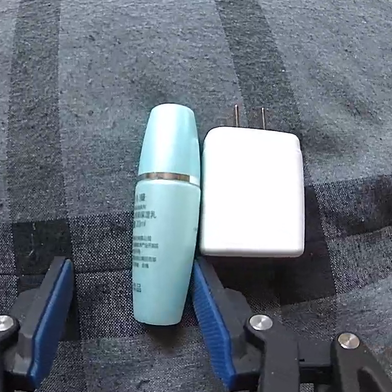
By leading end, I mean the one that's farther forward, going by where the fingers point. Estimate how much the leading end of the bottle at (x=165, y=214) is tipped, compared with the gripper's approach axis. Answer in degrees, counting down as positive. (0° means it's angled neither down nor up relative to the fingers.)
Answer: -63
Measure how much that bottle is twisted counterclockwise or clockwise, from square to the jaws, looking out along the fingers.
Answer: 5 deg clockwise
